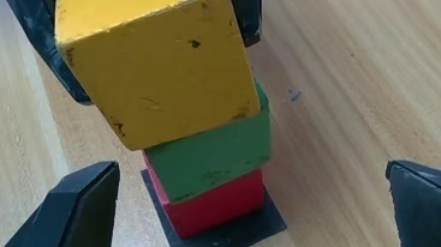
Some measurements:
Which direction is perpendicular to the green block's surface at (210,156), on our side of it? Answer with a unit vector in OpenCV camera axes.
[0.33, 0.75, -0.58]

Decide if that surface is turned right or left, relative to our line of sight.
right

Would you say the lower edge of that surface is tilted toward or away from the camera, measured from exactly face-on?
away

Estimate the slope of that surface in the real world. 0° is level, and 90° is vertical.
87°

